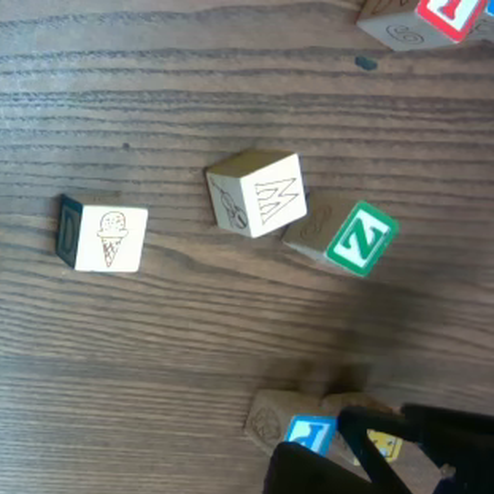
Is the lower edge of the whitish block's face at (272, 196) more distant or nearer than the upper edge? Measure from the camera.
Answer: more distant
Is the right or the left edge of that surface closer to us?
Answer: left
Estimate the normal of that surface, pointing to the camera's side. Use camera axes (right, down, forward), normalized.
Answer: x=0.58, y=0.25, z=-0.78
